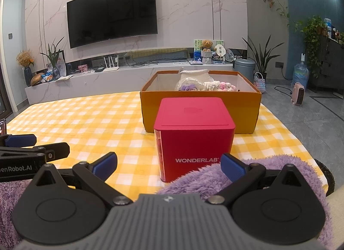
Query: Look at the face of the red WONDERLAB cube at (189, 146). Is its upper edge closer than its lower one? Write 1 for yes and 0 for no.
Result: 1
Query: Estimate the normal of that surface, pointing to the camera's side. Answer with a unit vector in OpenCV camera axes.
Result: [-0.06, 0.51, -0.86]
